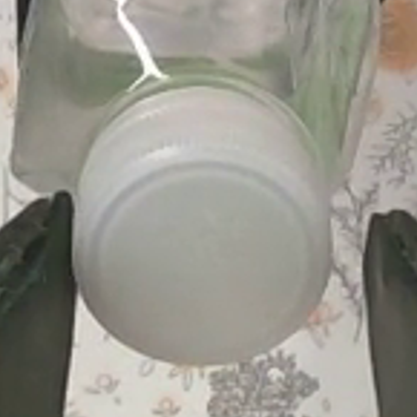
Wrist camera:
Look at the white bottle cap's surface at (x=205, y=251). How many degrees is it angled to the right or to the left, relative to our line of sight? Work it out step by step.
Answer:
Normal (right, down, forward): x=0.07, y=0.48, z=-0.87
Result: To the right by 5°
